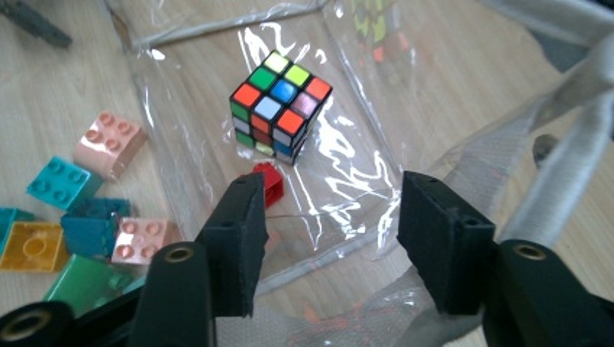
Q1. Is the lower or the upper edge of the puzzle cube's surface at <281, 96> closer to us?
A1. Lower

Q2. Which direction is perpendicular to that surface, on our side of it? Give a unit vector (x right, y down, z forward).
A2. (0.16, -0.33, -0.93)

